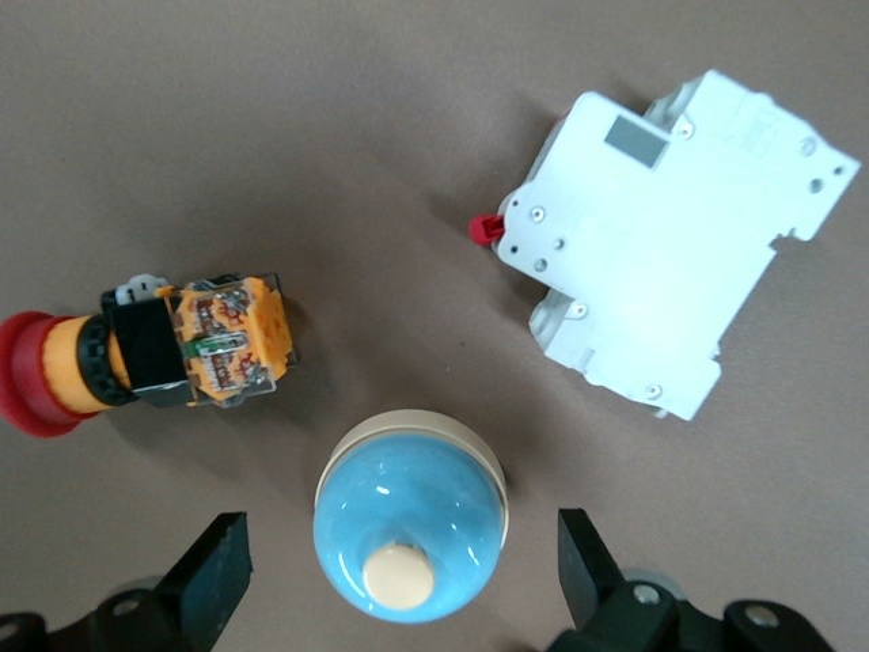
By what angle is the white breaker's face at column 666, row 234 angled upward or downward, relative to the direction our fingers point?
Down by 5°.

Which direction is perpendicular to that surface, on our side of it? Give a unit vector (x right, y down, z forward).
x=-0.06, y=0.19, z=-0.98

